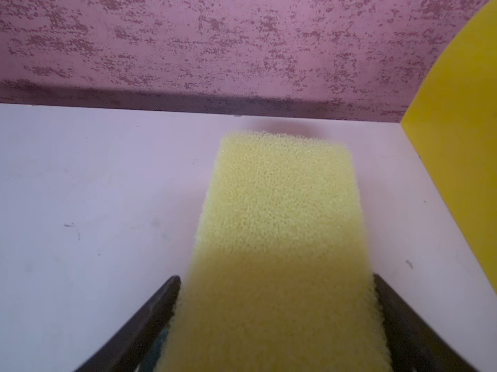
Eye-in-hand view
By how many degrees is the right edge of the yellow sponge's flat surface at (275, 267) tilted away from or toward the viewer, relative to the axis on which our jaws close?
Away by 4°.

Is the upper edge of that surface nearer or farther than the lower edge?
Farther.

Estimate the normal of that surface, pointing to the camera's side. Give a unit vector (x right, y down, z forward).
(0.00, -0.59, -0.80)

